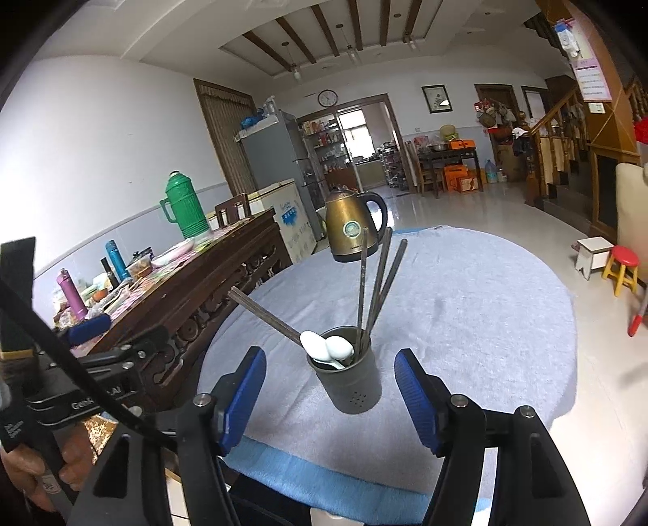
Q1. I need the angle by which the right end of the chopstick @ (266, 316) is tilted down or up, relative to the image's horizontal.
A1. 35° down.

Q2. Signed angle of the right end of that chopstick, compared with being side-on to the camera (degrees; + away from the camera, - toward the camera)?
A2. 3

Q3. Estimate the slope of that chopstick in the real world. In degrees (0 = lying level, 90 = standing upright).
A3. 54°.

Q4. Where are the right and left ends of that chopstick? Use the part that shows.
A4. (304, 342) and (229, 290)

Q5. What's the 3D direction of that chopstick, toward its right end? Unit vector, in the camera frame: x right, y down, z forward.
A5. (0.80, 0.60, 0.11)

